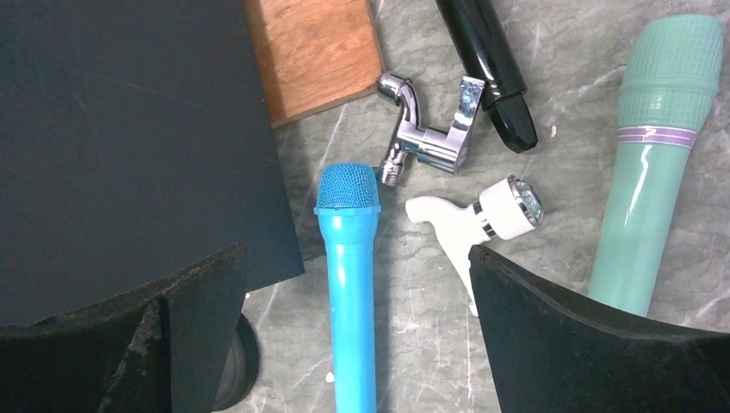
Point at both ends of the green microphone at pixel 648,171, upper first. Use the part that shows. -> 691,14 and 612,307
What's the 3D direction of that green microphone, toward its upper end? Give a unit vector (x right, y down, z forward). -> (0.12, -0.97, -0.20)
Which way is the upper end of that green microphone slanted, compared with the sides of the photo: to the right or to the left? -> to the right
